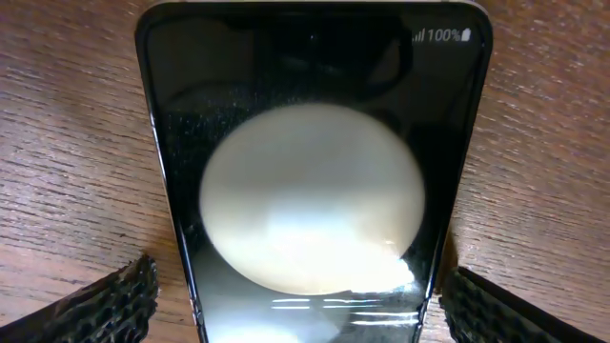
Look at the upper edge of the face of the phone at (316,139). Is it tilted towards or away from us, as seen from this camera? towards us
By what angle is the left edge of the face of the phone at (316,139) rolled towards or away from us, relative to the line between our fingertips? 1 degree towards us
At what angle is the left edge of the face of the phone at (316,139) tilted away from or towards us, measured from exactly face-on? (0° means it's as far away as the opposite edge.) 3 degrees towards us
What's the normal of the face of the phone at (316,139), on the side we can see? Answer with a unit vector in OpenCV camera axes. x=0.01, y=0.38, z=-0.93
